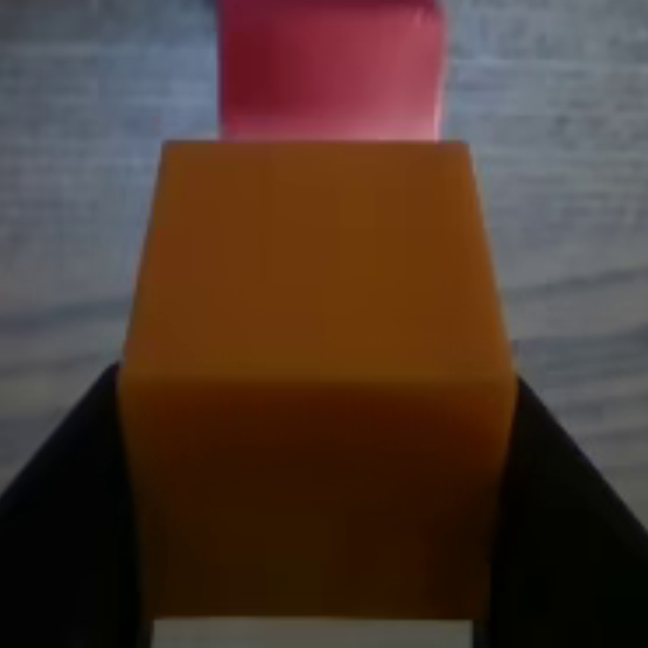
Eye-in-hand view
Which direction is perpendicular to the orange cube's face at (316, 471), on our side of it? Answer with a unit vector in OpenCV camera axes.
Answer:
x=0.02, y=0.58, z=-0.81
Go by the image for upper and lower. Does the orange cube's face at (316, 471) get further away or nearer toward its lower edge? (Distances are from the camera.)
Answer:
further away
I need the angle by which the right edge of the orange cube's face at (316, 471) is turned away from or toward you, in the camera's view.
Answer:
1 deg away
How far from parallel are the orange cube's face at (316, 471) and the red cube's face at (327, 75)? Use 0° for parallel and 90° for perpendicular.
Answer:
3 deg
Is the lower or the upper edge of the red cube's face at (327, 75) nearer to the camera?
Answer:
upper
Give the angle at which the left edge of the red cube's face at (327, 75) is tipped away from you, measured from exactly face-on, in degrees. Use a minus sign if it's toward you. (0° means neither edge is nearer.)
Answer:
-2
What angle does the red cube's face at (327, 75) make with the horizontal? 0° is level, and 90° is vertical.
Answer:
5 deg
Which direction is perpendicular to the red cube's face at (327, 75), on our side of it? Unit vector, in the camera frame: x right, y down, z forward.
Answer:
x=0.02, y=0.55, z=-0.84
